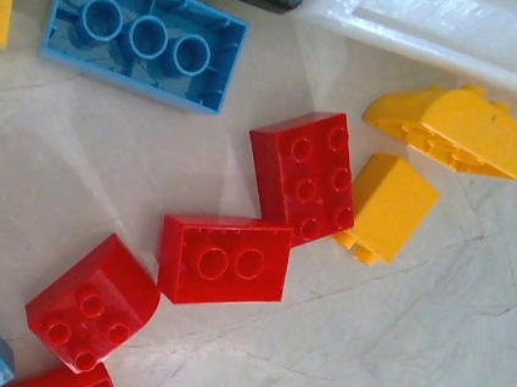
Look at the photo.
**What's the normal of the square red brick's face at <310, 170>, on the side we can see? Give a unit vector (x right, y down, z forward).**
[0.48, 0.16, -0.86]

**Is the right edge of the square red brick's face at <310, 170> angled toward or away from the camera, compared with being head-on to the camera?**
away from the camera

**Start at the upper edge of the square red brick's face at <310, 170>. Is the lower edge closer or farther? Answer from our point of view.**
farther

